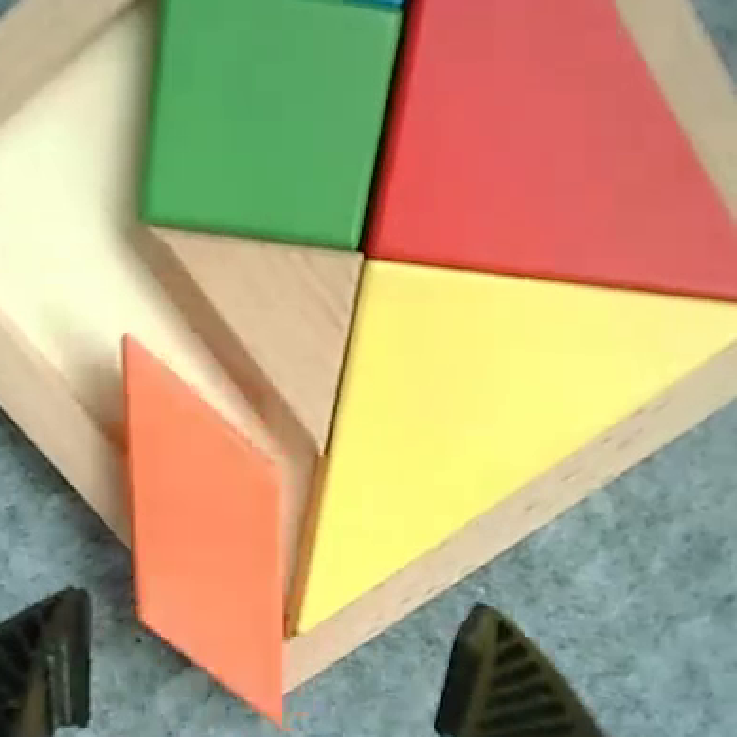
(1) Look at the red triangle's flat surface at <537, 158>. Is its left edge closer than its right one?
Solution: yes
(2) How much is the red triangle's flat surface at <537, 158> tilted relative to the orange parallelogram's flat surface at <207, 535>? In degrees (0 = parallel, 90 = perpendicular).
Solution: 3°
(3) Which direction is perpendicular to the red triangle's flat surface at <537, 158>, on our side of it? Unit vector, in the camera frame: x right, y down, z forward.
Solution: x=0.24, y=0.21, z=-0.95
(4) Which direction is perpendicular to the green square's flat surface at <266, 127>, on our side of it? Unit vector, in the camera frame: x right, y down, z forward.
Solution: x=0.24, y=0.21, z=-0.95
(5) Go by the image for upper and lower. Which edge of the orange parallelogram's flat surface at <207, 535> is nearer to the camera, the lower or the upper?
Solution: upper
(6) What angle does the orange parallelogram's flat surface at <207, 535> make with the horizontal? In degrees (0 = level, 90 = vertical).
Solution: 2°
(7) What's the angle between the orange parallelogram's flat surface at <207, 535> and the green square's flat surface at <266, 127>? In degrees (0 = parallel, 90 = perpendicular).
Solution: 3°
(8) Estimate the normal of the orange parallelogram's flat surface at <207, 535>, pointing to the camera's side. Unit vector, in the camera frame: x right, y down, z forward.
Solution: x=0.30, y=0.21, z=-0.93
